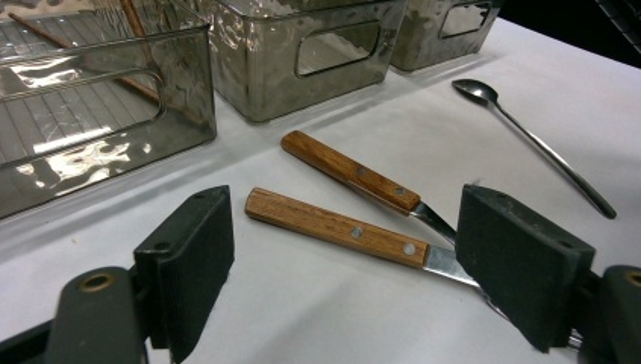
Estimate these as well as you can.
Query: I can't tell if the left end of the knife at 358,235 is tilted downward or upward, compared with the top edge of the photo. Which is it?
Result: up
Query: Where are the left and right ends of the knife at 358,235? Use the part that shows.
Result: 247,199 and 481,275
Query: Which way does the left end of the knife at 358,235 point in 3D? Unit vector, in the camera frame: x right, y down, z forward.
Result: (-0.95, -0.29, 0.13)
